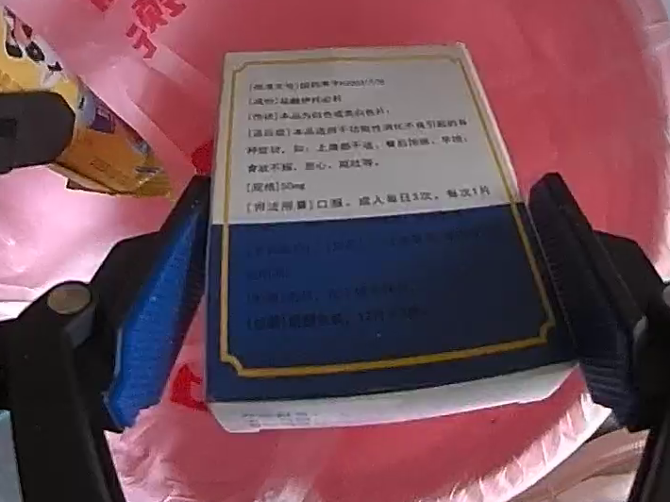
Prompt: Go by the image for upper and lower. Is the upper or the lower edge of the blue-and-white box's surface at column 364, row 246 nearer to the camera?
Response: Lower.

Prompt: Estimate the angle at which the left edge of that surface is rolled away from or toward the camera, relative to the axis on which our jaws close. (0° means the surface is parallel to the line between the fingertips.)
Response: 2 deg toward.

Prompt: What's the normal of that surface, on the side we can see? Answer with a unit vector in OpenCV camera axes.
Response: (-0.01, -0.51, -0.86)

